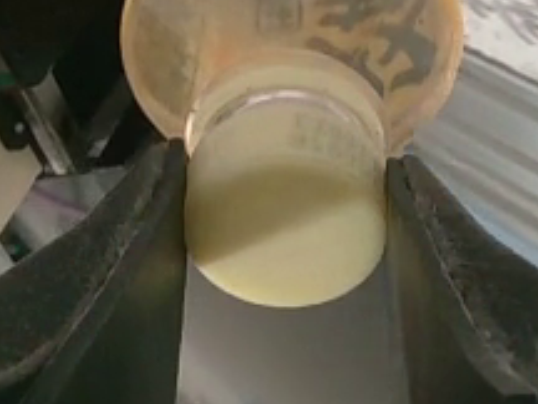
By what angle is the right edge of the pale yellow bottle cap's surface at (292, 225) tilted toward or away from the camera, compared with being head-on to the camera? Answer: 1 degree away.
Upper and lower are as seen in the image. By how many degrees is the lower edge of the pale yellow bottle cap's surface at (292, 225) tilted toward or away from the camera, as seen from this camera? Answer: 37 degrees away.
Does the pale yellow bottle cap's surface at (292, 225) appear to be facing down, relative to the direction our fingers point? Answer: No.
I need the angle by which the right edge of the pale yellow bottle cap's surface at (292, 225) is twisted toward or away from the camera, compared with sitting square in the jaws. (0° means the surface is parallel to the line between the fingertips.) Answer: 2 degrees away.
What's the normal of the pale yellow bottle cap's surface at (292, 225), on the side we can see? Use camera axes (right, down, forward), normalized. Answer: (0.00, 0.58, -0.82)
